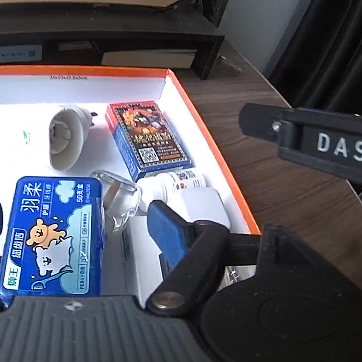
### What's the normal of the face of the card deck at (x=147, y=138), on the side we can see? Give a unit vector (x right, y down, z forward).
x=0.38, y=-0.56, z=-0.73

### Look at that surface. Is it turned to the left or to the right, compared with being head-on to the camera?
To the right.

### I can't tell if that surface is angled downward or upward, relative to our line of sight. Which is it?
Upward.

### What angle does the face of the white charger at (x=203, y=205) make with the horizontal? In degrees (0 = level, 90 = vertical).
4°.

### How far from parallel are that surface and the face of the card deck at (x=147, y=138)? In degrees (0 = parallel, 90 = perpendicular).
6°.

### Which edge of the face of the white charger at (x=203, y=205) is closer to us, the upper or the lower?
The lower edge.

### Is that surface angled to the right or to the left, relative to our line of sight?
To the right.

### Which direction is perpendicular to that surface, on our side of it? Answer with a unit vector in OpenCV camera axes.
x=0.34, y=-0.64, z=-0.69

